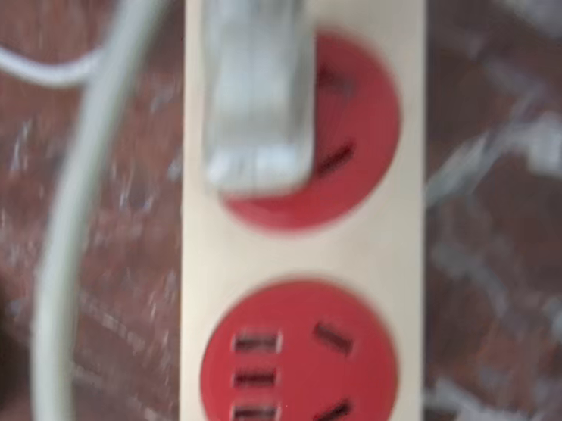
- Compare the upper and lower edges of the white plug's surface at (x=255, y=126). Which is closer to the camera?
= the upper edge
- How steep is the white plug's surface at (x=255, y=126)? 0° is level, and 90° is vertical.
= 63 deg
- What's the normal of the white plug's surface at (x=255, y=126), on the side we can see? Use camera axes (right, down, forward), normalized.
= x=0.01, y=0.62, z=-0.79
